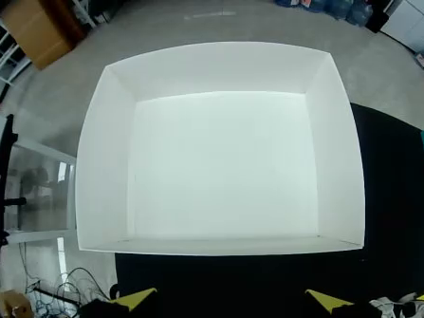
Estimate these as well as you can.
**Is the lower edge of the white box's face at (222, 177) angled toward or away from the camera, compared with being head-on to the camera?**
toward the camera

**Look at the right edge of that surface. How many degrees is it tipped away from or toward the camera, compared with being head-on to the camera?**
toward the camera by 3 degrees

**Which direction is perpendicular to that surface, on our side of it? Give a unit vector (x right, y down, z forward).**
[-0.10, -0.29, -0.95]

